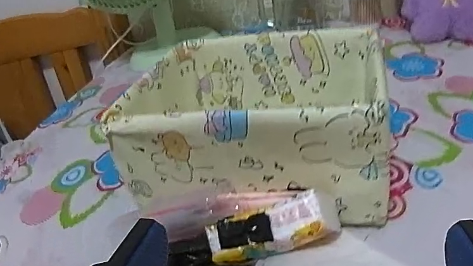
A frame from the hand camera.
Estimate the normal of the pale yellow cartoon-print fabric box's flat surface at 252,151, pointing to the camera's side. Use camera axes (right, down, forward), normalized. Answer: x=-0.23, y=0.56, z=-0.80
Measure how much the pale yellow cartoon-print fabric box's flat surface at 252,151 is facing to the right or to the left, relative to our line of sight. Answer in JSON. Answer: {"direction": "left", "degrees": 14}
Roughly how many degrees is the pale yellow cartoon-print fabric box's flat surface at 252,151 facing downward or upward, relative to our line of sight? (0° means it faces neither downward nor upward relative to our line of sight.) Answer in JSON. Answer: {"direction": "down", "degrees": 37}
